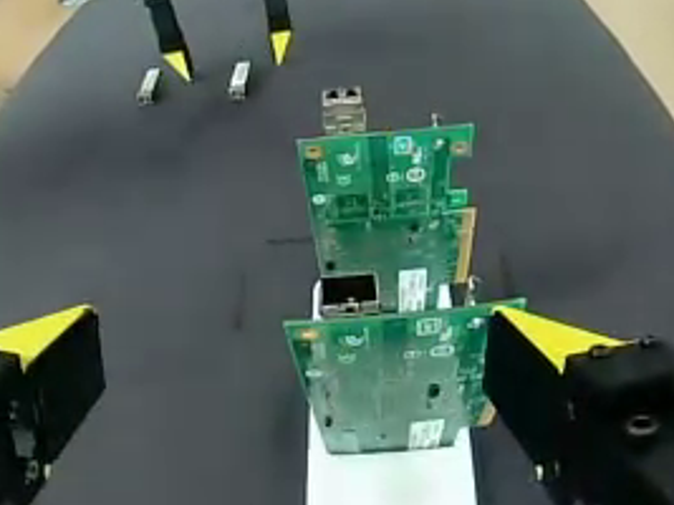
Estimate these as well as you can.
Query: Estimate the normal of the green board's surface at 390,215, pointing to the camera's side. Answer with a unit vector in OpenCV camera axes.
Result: [0.03, 0.77, -0.64]
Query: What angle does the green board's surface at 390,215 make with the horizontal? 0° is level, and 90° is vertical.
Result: 88°
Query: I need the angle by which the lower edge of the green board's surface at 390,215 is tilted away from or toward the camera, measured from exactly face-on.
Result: 47° away
